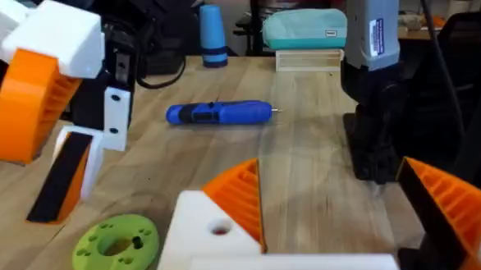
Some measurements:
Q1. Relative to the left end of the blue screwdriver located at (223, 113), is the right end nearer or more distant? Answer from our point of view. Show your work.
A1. Ends: right (278, 112); left (165, 114)
Axis, left to right (right, down, forward): x=0.99, y=-0.02, z=-0.14
Result: Nearer.

